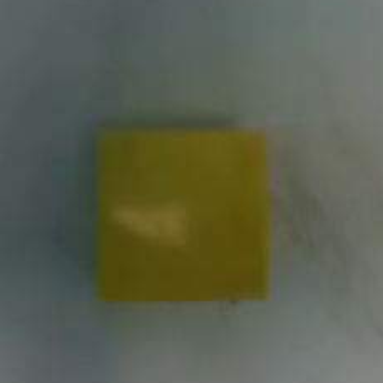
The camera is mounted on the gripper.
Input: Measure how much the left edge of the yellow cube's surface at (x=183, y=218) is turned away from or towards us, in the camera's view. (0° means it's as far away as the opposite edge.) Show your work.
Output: Normal (right, down, forward): x=0.10, y=-0.01, z=-1.00
Result: towards by 5 degrees
